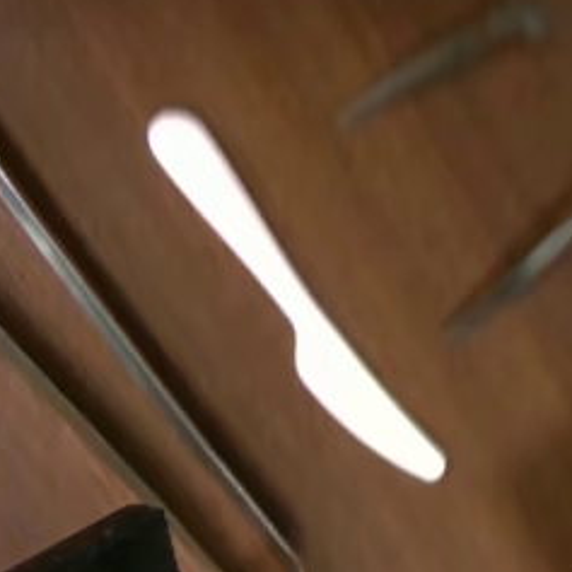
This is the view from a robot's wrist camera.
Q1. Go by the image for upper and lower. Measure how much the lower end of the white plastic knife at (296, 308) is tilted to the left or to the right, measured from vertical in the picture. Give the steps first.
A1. Ends: lower (424, 489); upper (159, 112)
Result: Right by 35 degrees.

